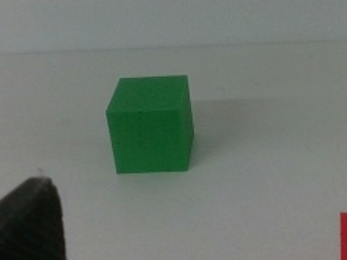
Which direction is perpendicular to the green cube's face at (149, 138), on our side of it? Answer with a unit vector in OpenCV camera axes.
(-0.12, 0.53, -0.84)
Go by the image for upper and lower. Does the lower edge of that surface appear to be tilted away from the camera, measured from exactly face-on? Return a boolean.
True
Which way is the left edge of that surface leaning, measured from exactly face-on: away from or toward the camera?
Away from the camera
